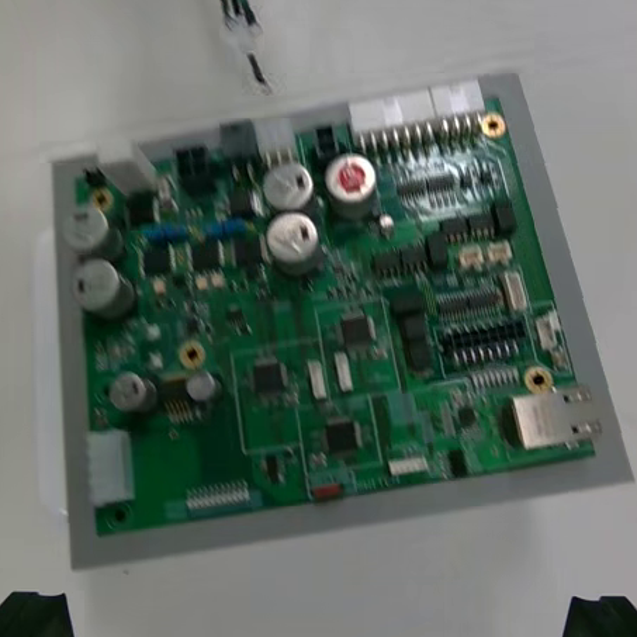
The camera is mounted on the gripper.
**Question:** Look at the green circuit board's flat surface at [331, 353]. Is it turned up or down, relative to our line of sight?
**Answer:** Up

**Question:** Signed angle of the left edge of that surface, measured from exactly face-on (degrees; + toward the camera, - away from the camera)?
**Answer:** -5

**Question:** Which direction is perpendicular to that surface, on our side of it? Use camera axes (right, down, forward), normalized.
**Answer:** x=-0.11, y=-0.24, z=-0.97

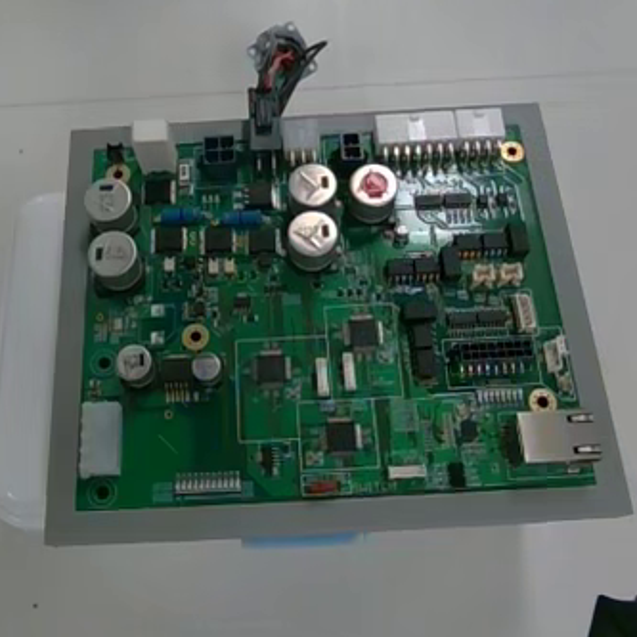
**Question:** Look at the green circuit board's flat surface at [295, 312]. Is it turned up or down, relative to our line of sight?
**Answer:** Up

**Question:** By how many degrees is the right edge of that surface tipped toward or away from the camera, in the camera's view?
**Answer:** 0°

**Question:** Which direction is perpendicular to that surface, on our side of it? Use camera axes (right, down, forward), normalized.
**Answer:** x=0.02, y=-0.31, z=-0.95

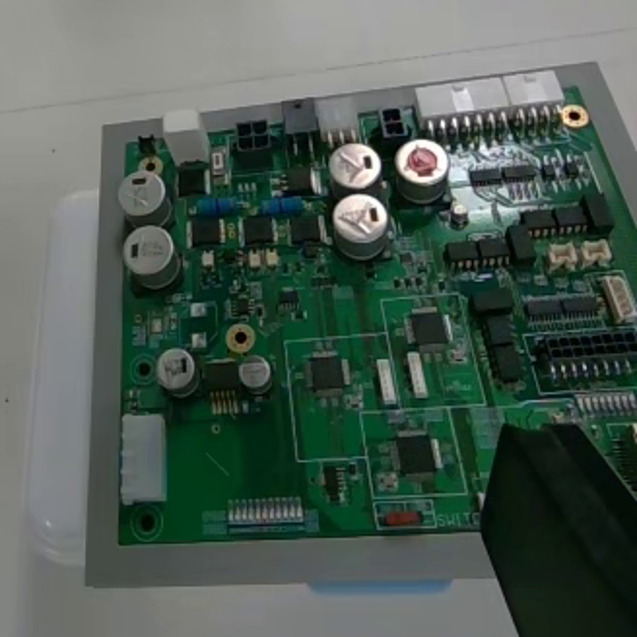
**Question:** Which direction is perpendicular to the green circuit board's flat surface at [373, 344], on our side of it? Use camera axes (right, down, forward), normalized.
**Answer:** x=-0.05, y=-0.30, z=-0.95

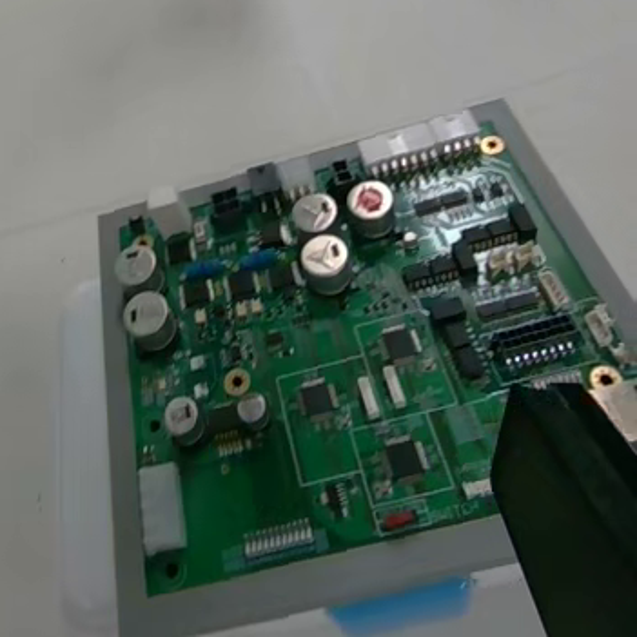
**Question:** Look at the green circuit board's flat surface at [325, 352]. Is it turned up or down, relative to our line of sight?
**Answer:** Up

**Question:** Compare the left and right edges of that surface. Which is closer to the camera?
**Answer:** Right

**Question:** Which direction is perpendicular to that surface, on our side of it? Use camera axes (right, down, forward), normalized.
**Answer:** x=-0.14, y=-0.40, z=-0.90

